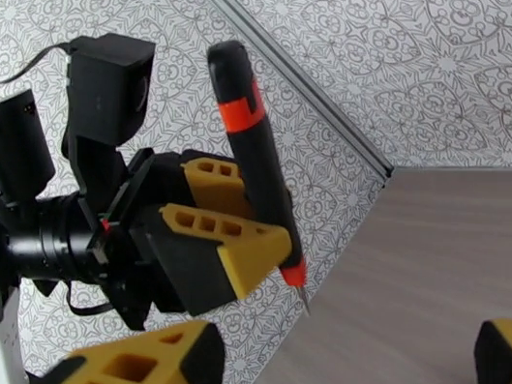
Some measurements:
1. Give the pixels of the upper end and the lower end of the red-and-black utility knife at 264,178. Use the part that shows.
221,42 and 314,311
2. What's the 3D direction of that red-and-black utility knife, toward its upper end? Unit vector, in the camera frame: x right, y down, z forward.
(-0.29, -0.77, -0.57)
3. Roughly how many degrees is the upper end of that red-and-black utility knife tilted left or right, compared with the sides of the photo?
19 degrees left
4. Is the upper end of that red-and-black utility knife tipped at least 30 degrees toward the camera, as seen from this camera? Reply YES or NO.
YES
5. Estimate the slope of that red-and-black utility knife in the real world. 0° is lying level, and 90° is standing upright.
59 degrees
